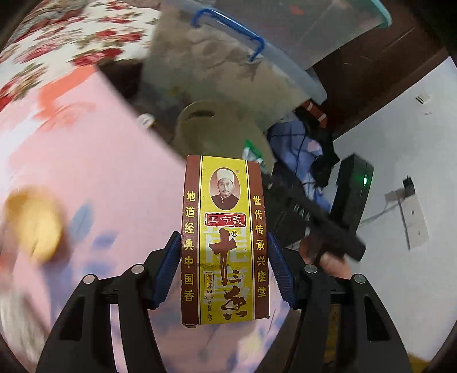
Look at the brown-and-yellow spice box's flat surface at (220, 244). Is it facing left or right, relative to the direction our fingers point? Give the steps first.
Normal (right, down, forward): x=0.21, y=-0.42, z=-0.88
Fingers: x=-0.03, y=-0.23, z=0.97
Result: right
